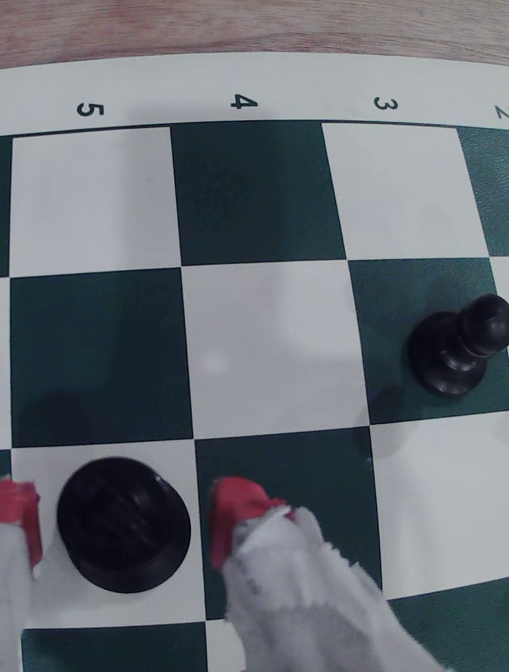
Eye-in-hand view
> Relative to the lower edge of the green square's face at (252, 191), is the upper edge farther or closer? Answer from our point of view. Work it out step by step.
Normal (right, down, forward): x=0.13, y=-0.32, z=-0.94
Result: farther
